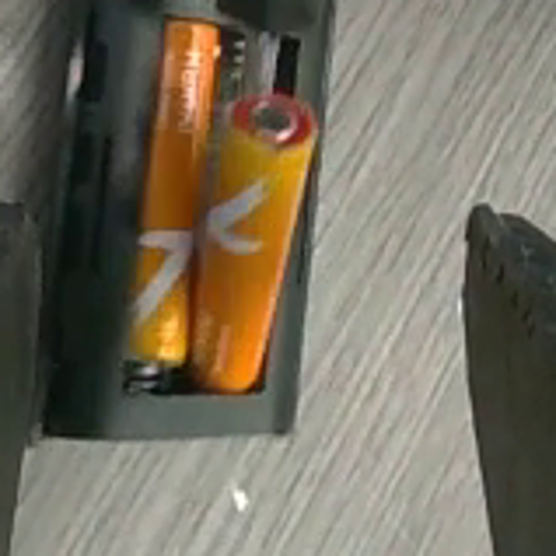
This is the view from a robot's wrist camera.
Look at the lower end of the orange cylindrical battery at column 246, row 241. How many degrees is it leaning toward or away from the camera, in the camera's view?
Away by 27 deg.
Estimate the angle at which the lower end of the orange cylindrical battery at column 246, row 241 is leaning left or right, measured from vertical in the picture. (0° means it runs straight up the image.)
Left by 11 deg.
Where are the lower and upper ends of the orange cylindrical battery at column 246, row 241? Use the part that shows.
column 216, row 392 and column 275, row 93
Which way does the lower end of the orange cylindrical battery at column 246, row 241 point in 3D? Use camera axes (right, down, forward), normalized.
(-0.18, 0.87, 0.46)
